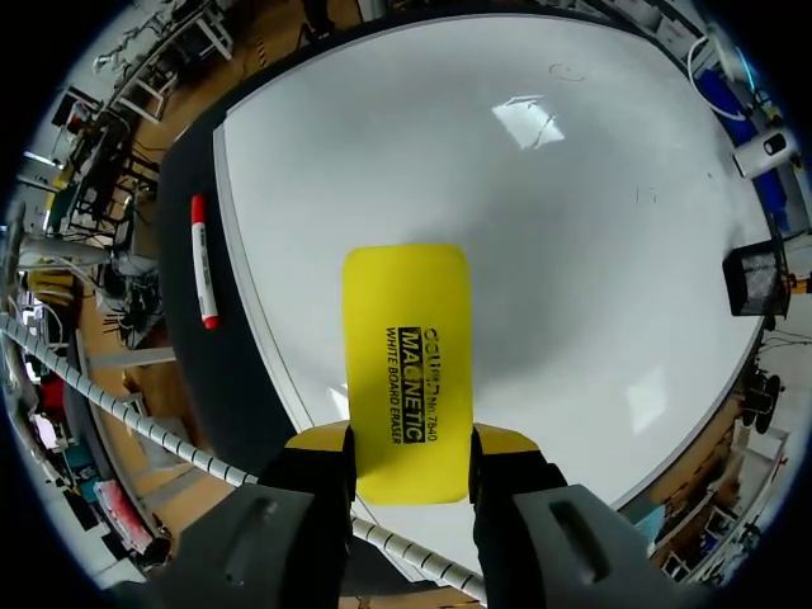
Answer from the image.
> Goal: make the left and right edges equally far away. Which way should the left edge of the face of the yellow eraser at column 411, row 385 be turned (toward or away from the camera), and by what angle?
Turn it 2 degrees away from the camera
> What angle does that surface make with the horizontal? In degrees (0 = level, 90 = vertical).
8 degrees
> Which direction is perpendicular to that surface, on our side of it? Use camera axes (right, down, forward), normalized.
(0.02, -0.10, -1.00)
